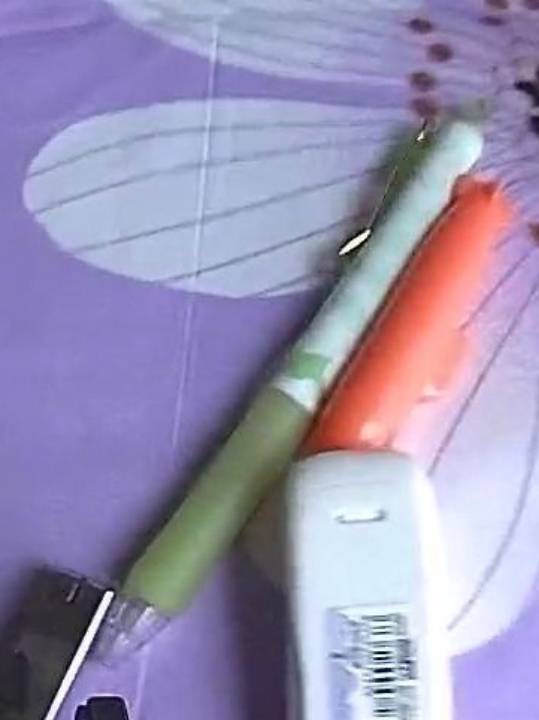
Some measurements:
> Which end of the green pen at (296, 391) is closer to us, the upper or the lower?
the lower end
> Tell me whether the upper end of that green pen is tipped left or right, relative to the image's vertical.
right
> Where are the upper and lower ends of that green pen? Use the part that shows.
(467, 114) and (110, 662)
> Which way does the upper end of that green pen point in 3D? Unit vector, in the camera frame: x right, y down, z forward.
[0.53, -0.77, 0.36]
